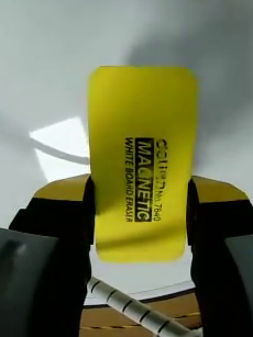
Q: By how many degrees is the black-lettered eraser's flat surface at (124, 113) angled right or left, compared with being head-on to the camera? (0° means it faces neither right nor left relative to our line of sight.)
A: Left by 3°.
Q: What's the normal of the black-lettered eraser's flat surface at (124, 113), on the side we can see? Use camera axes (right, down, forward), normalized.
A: x=-0.05, y=0.35, z=-0.94
